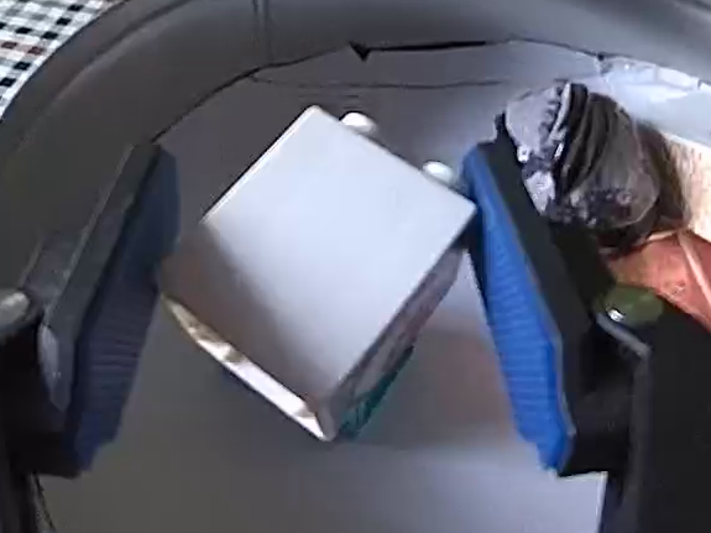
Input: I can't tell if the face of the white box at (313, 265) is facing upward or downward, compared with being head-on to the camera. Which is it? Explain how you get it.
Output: Normal (right, down, forward): (-0.02, -0.32, -0.95)
Result: Upward
